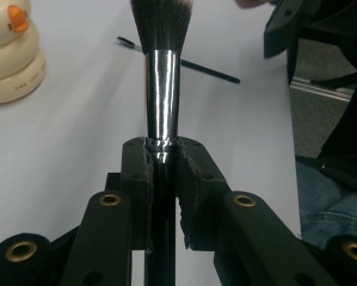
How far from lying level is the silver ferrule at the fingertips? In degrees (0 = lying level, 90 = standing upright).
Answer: 34 degrees
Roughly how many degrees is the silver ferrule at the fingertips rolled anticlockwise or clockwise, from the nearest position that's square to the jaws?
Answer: 2 degrees anticlockwise
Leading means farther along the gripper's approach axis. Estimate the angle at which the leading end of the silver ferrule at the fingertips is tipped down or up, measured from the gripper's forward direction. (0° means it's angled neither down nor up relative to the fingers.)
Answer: 73 degrees up
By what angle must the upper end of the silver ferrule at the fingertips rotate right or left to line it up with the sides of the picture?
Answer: turn it 2 degrees right
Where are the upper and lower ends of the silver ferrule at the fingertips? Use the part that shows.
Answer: (161, 50) and (165, 161)
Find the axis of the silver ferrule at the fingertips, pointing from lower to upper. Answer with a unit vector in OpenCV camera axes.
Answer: x=-0.03, y=-1.00, z=-0.01
